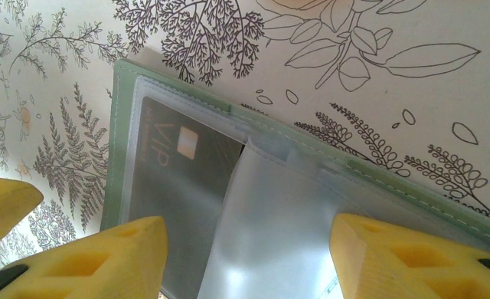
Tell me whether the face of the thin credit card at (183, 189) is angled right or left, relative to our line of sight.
left
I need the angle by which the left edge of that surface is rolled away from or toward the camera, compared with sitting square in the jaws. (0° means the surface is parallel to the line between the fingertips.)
away by 31°
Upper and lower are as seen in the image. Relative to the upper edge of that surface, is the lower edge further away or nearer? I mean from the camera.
further away
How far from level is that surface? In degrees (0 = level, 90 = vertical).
2°
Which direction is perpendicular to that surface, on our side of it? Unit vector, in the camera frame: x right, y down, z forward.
x=-0.52, y=0.28, z=-0.81
